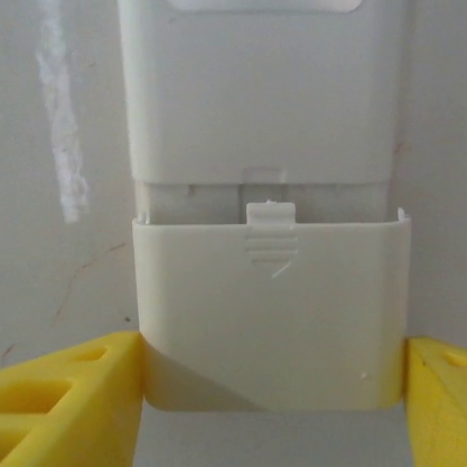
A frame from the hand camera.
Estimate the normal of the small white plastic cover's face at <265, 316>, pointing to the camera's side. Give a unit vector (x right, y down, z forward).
(-0.11, 0.23, -0.97)
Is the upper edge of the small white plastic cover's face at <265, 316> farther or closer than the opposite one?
Closer.
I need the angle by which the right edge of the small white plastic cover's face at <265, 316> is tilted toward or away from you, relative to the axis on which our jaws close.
1 degree toward.
